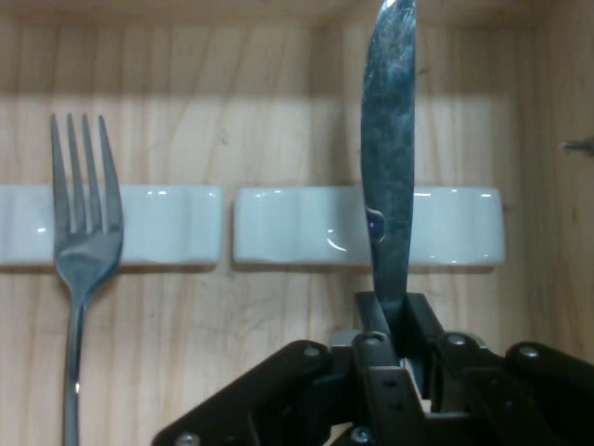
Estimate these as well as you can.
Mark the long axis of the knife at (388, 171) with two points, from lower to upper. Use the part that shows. (390, 332) and (387, 0)
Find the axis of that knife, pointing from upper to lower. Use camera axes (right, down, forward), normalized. x=0.04, y=0.99, z=0.15
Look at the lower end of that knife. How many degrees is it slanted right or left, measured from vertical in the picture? right by 1°
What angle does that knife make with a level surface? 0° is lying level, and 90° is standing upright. 18°
